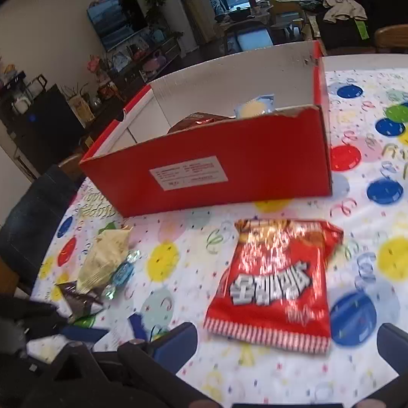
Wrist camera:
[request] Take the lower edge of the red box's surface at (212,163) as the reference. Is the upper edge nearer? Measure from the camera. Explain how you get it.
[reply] Normal (right, down, forward): [-0.23, 0.79, -0.57]
Result: Yep.
